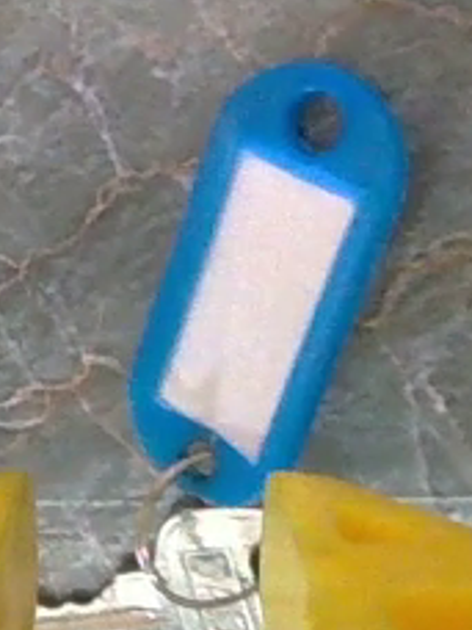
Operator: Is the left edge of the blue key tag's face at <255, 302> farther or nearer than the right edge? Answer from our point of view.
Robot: farther
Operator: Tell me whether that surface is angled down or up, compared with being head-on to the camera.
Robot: down
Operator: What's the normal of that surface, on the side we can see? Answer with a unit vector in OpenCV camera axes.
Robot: x=-0.27, y=0.34, z=-0.90
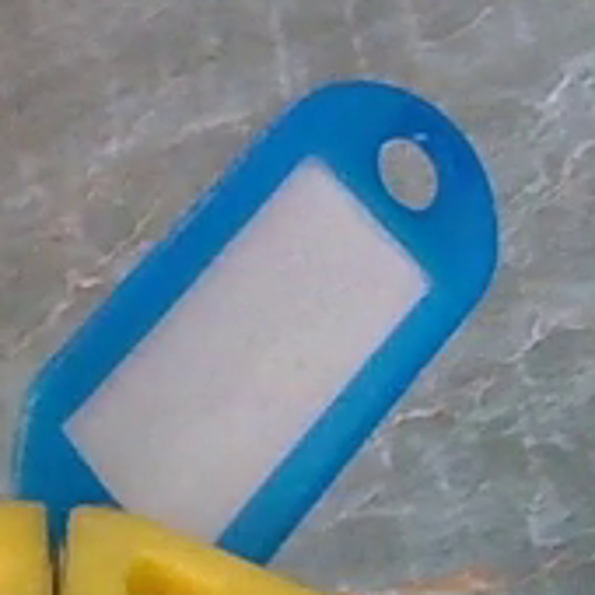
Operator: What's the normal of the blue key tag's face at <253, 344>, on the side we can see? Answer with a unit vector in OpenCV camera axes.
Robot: x=0.08, y=-0.17, z=-0.98
